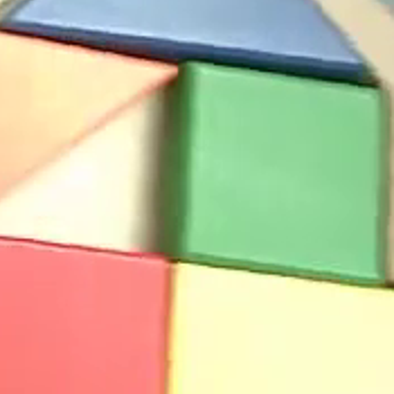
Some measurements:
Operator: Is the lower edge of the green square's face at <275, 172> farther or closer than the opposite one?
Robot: closer
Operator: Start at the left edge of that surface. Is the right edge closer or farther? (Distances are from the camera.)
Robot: farther
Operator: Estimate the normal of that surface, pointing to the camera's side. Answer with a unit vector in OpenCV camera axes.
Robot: x=0.50, y=-0.16, z=-0.85
